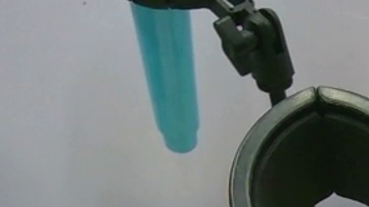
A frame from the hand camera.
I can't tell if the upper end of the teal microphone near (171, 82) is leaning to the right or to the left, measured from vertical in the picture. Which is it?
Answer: to the left
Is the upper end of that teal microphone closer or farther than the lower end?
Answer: closer
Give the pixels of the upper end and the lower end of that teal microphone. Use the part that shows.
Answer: (160, 4) and (182, 152)
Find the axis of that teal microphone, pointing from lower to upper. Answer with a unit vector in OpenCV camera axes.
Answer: [-0.04, -0.70, -0.71]
